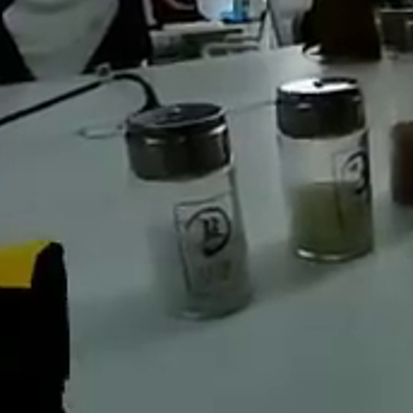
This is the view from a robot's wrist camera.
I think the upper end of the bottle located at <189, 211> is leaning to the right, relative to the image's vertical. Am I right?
No.
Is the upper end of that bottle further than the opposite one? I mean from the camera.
No.
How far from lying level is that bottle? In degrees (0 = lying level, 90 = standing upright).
87 deg.
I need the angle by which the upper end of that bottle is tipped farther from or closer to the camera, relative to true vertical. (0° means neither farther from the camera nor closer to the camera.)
Farther by 3 deg.
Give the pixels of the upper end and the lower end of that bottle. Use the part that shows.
<173, 104> and <212, 317>
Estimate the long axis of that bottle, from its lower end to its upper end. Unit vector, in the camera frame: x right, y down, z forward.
x=-0.14, y=-0.93, z=-0.33
